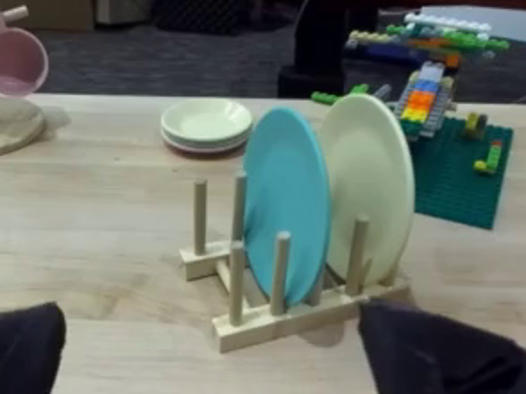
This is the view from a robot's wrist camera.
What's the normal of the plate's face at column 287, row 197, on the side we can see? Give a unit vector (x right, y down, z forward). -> [-0.92, 0.03, -0.40]
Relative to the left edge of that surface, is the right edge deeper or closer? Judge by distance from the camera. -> closer
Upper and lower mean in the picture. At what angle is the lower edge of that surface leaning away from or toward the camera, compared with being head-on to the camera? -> 4 deg away from the camera
